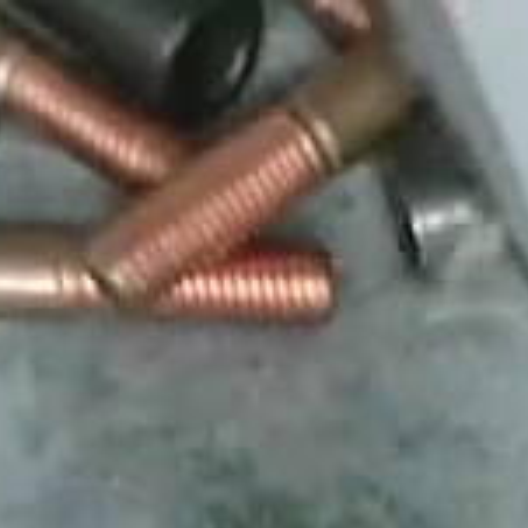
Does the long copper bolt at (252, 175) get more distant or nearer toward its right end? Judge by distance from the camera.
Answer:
more distant
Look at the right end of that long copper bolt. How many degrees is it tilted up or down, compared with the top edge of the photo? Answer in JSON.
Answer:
{"direction": "up", "degrees": 35}
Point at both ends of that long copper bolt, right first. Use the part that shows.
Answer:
(405, 69) and (98, 281)
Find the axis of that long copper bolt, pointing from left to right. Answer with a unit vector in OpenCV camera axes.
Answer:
x=0.80, y=-0.57, z=0.18
